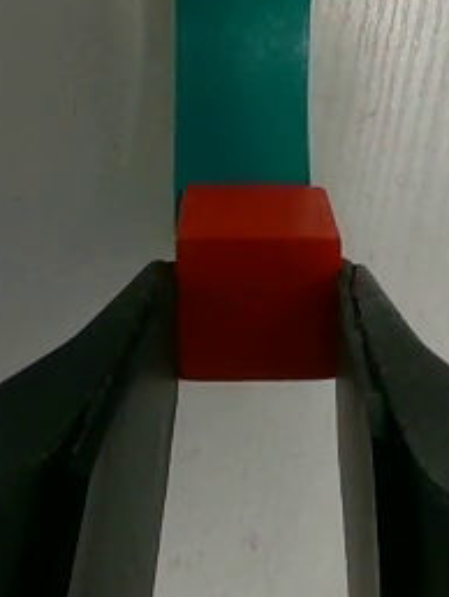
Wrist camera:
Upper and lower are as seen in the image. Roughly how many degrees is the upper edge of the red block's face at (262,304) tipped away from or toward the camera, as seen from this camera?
toward by 24°
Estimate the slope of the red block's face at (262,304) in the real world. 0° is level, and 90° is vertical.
4°
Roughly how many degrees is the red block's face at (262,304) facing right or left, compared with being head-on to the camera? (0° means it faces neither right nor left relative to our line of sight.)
0°
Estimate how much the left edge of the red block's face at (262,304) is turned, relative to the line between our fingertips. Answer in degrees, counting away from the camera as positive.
-3
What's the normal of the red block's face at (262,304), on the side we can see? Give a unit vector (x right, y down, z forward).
(-0.03, 0.40, -0.92)
